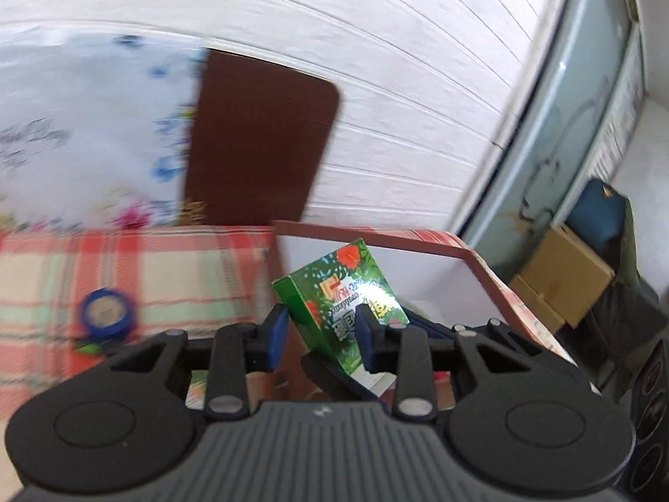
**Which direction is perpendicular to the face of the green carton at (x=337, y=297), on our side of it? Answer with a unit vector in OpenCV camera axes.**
[0.52, -0.33, -0.79]

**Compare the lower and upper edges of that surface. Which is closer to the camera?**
Lower

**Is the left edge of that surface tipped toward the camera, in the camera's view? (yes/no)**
Yes

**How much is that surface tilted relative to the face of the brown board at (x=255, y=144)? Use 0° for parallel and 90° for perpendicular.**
55 degrees

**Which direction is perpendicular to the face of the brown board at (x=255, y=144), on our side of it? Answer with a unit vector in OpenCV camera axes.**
[0.51, 0.59, -0.63]

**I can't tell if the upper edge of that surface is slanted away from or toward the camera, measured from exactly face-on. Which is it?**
Toward

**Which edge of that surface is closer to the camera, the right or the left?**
Left

